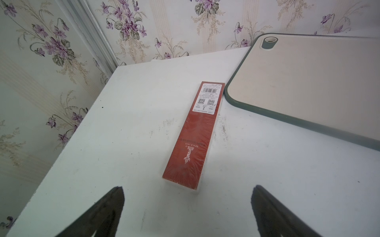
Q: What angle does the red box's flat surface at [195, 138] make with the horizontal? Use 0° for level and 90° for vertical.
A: 2°.
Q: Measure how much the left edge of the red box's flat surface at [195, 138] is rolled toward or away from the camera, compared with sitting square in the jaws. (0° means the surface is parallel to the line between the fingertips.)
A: Away by 10°.
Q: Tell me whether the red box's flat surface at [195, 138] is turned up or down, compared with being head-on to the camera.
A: Up.
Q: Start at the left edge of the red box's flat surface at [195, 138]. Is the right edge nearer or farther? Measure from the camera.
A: Nearer.
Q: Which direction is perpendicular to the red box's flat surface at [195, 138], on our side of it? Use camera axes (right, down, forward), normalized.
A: x=-0.17, y=-0.63, z=-0.76
